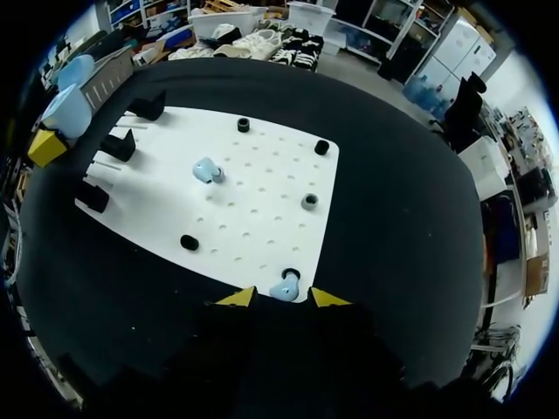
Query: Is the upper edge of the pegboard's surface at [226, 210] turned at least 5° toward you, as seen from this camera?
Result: no
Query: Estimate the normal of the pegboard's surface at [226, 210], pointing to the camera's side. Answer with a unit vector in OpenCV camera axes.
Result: (0.12, -0.32, -0.94)
